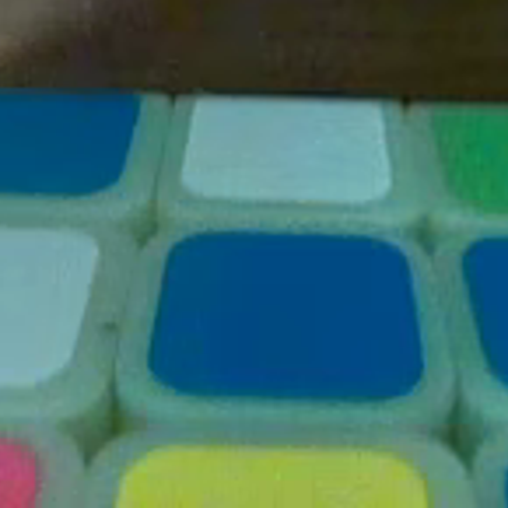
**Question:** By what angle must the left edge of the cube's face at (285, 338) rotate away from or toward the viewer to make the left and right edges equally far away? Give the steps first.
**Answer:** Normal (right, down, forward): x=0.00, y=-0.80, z=-0.60
Result: Turn it away from the viewer by 1°.

